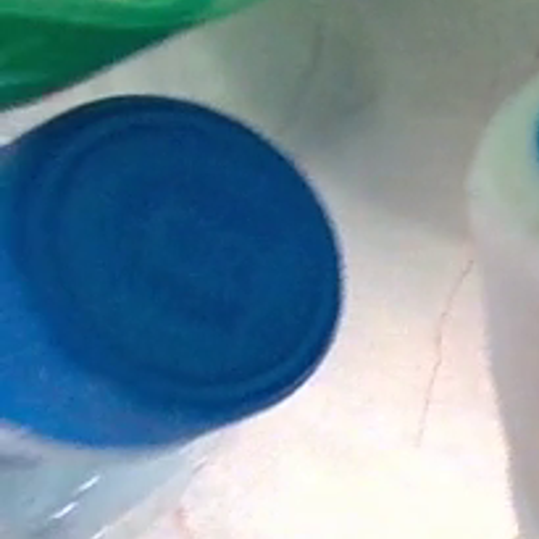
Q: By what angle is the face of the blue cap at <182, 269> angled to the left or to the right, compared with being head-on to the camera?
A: Right by 22 deg
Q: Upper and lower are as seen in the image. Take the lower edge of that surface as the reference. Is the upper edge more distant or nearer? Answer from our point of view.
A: More distant
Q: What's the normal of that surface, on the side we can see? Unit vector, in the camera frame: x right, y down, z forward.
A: [0.42, -0.20, -0.88]
